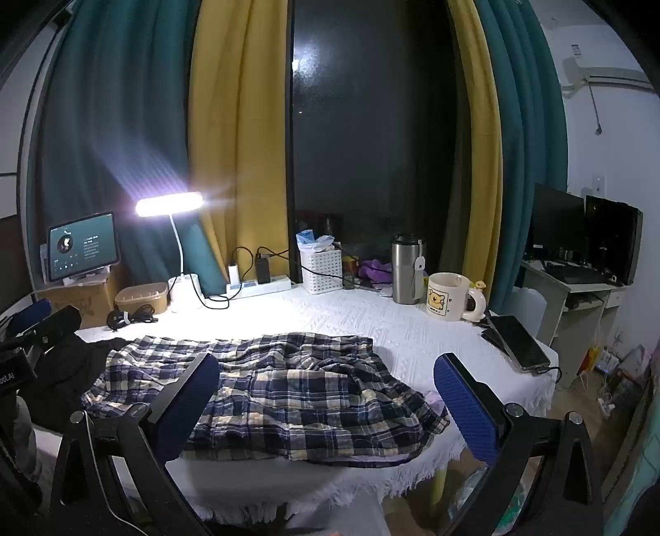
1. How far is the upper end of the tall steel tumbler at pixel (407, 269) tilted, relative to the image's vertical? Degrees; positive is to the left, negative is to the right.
0
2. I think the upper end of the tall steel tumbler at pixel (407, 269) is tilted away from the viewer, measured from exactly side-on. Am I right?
No.
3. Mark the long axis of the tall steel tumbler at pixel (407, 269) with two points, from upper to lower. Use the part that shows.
(407, 234) and (407, 305)
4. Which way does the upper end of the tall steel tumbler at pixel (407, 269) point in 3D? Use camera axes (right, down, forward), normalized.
[-0.10, -0.95, -0.29]
